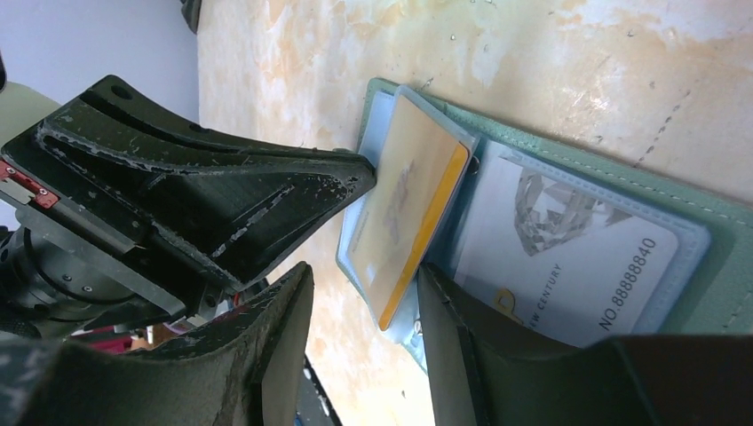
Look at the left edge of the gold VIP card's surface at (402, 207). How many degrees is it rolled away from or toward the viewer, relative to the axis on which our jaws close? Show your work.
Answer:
Normal (right, down, forward): [-0.89, -0.06, -0.45]
Line between the fingertips: [1.00, 0.01, 0.01]
Result: 63 deg away
